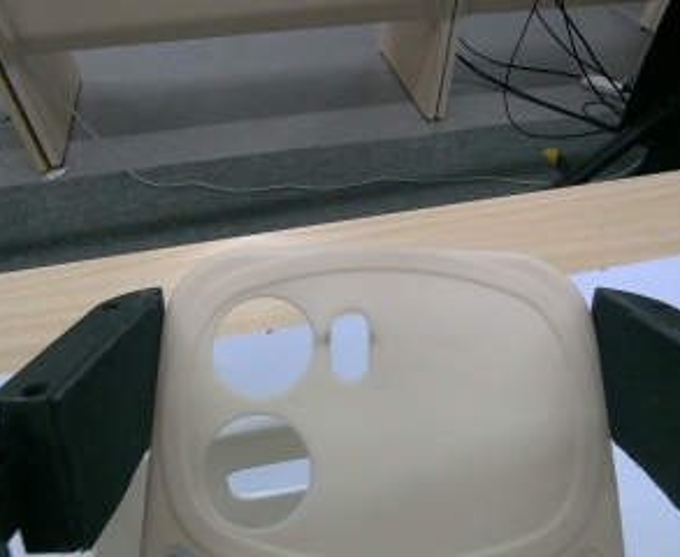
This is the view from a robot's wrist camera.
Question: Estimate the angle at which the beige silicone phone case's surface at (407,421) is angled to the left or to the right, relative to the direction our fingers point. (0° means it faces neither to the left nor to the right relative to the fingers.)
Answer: 0°.

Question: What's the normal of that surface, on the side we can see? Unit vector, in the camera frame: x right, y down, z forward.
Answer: (0.01, -0.13, -0.99)

